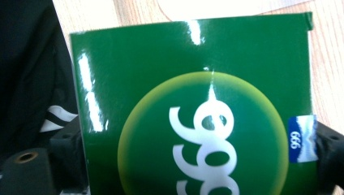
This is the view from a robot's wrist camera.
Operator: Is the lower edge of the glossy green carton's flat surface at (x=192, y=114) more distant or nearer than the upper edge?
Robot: More distant.
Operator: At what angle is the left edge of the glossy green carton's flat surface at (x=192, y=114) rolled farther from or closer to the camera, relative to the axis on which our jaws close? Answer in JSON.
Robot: {"direction": "none", "degrees": 0}
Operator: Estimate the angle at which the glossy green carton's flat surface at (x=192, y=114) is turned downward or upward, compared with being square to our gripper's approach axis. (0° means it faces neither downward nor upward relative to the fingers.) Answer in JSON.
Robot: {"direction": "up", "degrees": 14}
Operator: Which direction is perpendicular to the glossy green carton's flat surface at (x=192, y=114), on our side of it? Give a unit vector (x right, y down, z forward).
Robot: [0.00, 0.07, -1.00]
